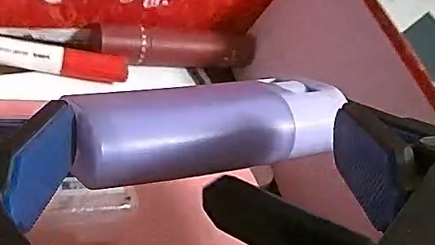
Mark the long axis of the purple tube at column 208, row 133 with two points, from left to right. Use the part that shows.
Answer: column 69, row 149 and column 347, row 111
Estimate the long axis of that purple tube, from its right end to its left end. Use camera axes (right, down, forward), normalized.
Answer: [-0.85, 0.11, -0.52]
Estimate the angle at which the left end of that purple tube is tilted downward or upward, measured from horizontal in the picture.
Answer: 8 degrees down
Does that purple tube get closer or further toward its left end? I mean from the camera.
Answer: Closer
